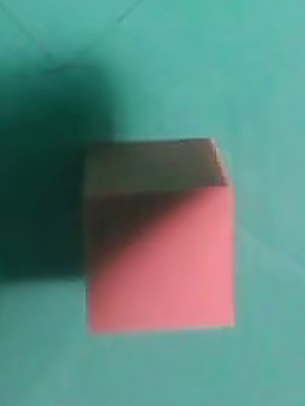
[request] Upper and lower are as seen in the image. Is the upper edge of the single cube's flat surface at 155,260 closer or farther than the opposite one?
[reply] closer
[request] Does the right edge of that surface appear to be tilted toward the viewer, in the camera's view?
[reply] no
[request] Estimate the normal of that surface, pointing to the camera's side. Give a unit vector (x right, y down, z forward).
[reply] [0.14, 0.46, -0.88]
